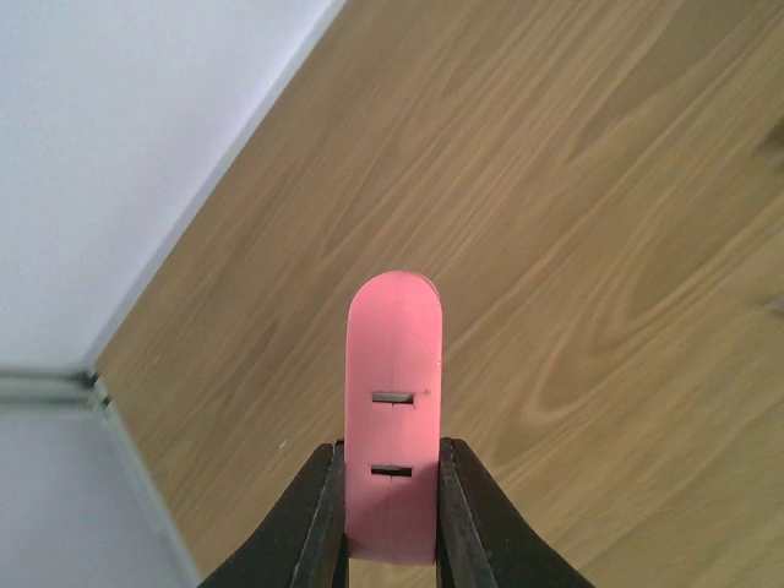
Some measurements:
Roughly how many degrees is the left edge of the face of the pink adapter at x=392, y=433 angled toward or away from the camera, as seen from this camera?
Away by 6°

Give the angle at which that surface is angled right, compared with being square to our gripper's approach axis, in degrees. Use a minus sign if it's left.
-7

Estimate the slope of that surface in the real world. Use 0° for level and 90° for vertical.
24°

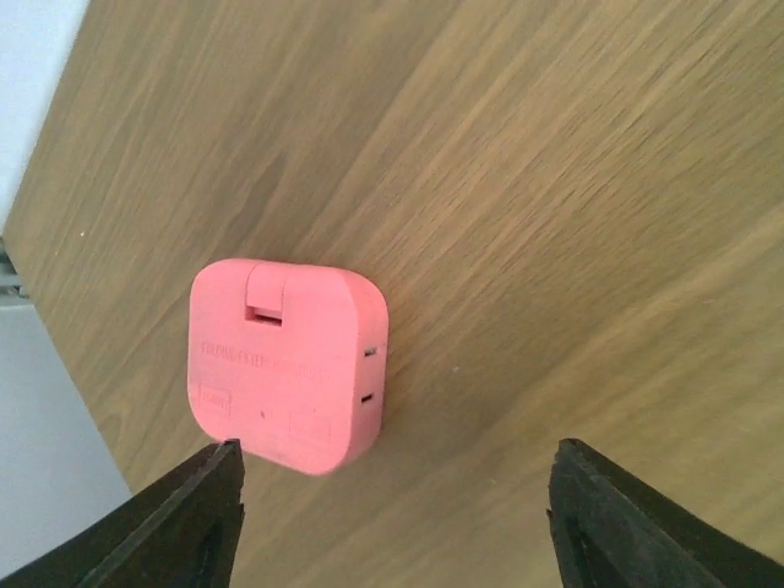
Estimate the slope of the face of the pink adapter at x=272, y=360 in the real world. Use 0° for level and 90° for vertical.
2°

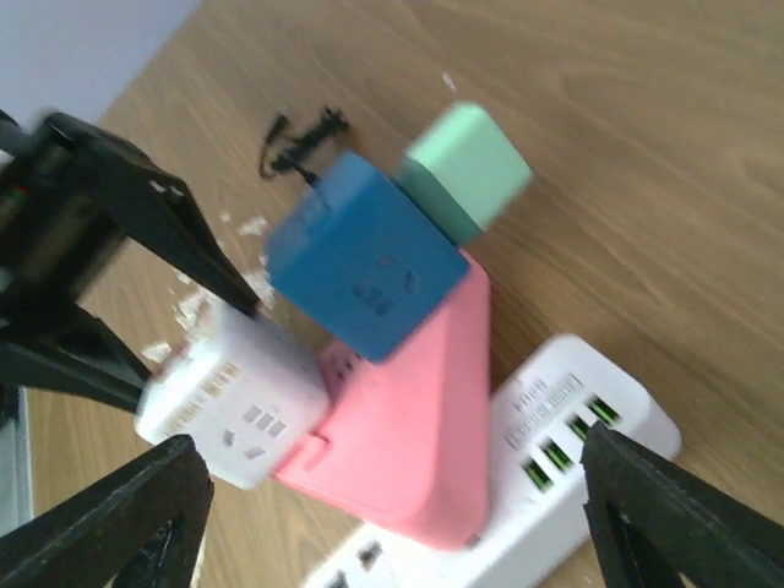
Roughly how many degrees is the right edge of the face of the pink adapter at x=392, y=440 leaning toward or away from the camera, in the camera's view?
Toward by 42°

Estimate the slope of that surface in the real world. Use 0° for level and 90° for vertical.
19°

